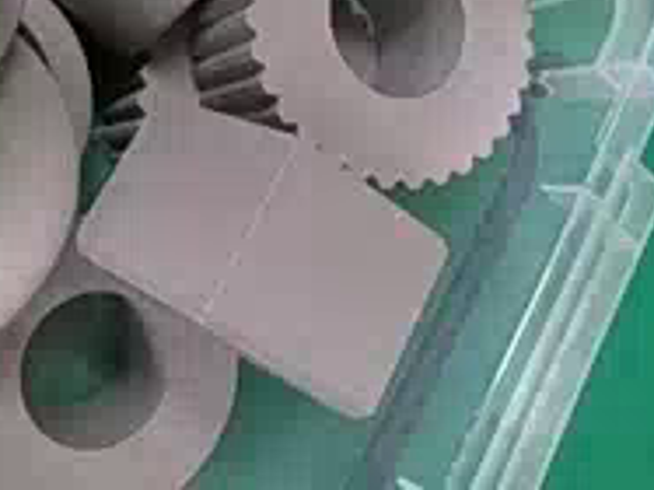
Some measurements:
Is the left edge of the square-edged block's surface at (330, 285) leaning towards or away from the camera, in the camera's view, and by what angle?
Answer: Towards by 32°
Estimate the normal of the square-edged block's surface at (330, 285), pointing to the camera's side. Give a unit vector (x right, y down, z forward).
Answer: (0.53, 0.04, -0.85)
